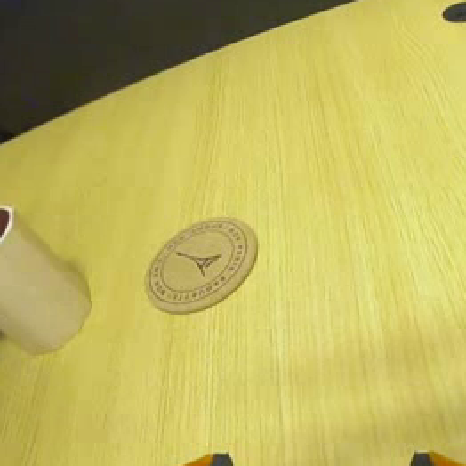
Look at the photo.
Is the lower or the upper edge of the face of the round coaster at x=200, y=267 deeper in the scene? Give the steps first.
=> Normal (right, down, forward): x=-0.43, y=-0.66, z=-0.61
Result: the upper edge
